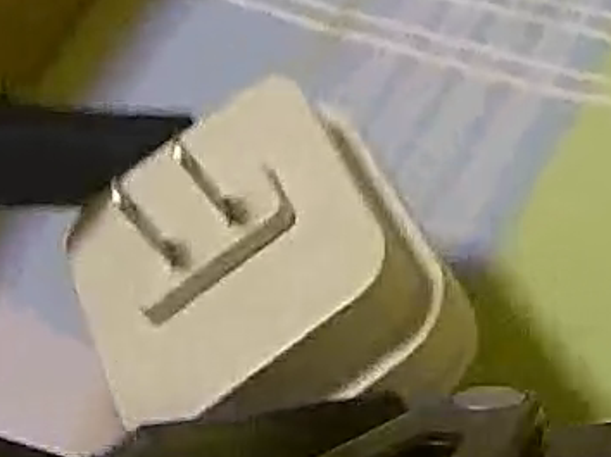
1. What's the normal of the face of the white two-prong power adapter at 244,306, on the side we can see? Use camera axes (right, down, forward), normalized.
x=-0.45, y=-0.50, z=-0.74
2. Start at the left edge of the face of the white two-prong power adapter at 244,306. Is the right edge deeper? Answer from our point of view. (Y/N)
N
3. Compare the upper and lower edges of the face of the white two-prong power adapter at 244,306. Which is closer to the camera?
Lower
